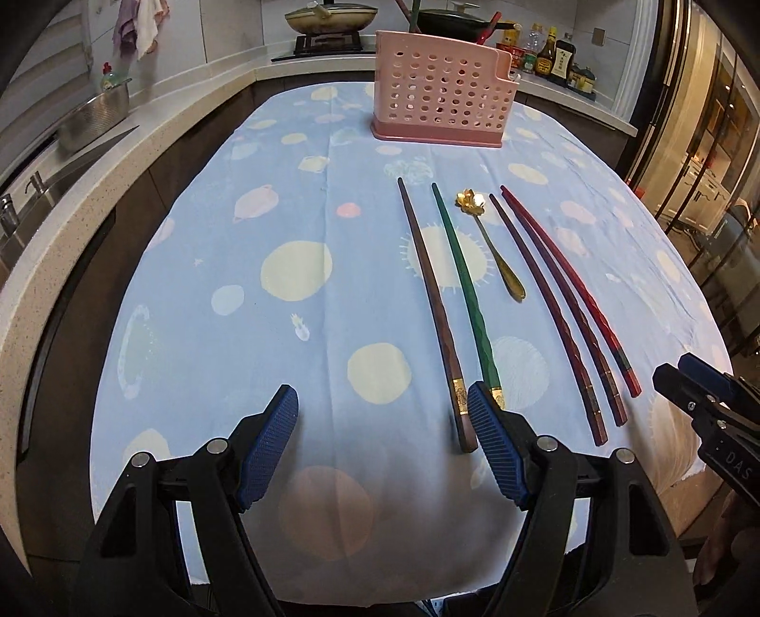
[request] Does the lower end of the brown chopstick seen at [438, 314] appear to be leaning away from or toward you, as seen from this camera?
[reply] Toward
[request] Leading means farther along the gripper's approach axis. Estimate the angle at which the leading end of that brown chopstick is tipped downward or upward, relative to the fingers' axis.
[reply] Up by 40 degrees
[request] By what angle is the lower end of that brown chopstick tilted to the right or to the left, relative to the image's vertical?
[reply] Right by 14 degrees
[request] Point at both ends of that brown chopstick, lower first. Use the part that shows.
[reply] [469, 452] and [399, 177]
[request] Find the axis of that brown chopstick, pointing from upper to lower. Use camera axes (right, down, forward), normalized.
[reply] [0.11, 0.82, -0.56]
